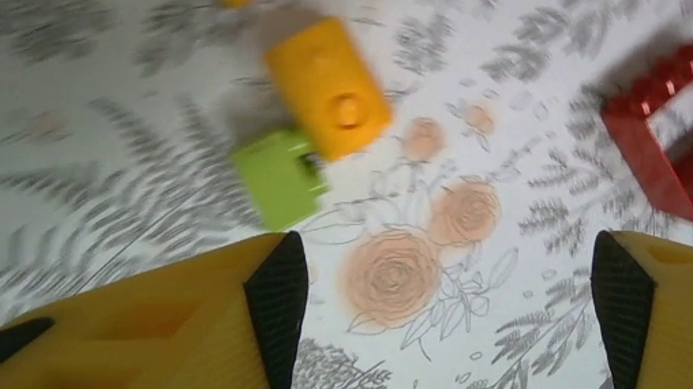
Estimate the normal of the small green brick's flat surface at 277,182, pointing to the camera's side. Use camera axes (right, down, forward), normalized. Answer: x=0.13, y=0.22, z=-0.97
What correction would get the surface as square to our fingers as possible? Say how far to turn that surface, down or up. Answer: Turn it 26 deg down
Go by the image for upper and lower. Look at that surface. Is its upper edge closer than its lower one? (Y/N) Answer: Y
